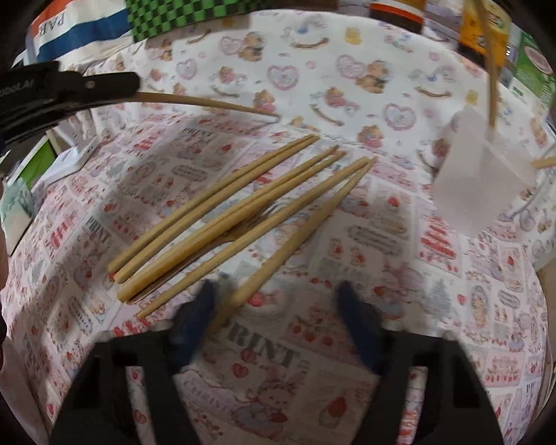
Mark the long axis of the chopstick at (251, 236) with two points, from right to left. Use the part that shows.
(367, 157) and (137, 316)
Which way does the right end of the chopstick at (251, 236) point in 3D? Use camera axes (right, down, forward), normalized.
(0.76, -0.53, 0.39)
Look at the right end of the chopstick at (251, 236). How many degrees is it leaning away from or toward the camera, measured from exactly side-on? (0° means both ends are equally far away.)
24° away
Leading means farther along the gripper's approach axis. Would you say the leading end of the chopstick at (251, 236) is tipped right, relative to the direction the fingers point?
yes
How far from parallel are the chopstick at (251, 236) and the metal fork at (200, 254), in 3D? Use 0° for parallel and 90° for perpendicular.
1°
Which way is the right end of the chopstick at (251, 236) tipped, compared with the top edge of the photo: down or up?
up
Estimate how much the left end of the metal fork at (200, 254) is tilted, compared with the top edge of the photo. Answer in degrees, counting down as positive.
33
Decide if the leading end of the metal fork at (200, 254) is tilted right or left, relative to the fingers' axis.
right
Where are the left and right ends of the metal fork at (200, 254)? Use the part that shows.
(127, 304) and (275, 206)
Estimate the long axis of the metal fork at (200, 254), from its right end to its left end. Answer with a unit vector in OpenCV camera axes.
(-0.77, 0.51, -0.39)
